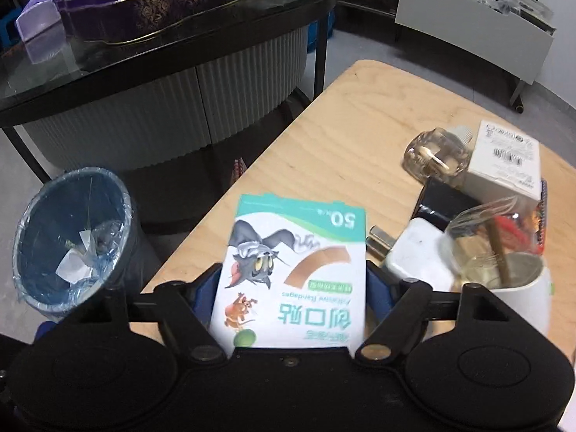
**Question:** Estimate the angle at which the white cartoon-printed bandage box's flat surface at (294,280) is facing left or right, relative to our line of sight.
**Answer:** Right by 3°.

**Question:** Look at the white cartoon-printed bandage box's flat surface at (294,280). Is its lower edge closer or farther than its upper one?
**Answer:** Closer.

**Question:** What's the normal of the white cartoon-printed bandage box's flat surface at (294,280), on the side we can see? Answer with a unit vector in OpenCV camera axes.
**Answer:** [0.04, -0.58, -0.81]

